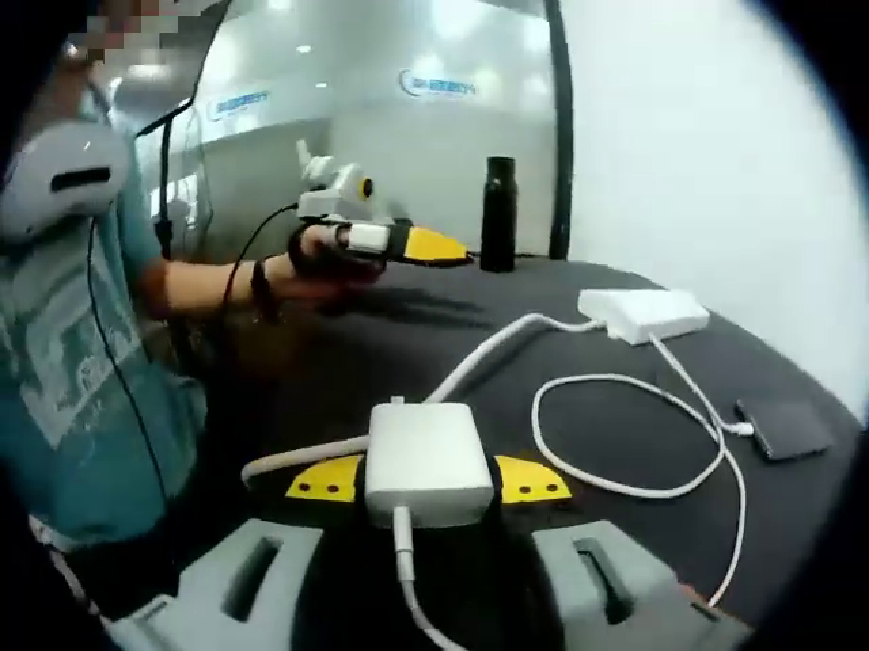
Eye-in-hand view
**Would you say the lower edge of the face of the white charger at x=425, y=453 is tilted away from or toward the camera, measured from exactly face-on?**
Toward.

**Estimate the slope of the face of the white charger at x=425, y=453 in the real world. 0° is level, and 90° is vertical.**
3 degrees.

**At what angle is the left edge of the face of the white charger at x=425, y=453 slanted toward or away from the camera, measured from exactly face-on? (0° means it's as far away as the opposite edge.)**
0 degrees.

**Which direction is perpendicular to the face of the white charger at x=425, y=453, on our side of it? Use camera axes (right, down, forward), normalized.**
(0.01, -0.94, -0.35)

